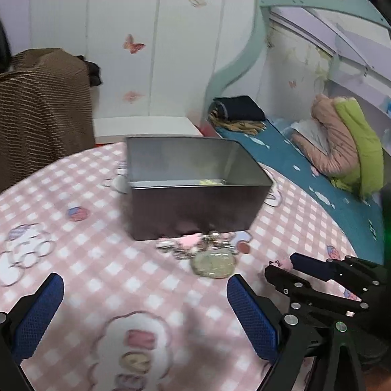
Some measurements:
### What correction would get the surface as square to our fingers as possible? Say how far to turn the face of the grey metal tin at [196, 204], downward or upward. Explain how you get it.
Normal (right, down, forward): [0.28, 0.66, -0.70]
Fingers: [-0.24, -0.16, 0.96]
Result: Turn it upward by 32 degrees.

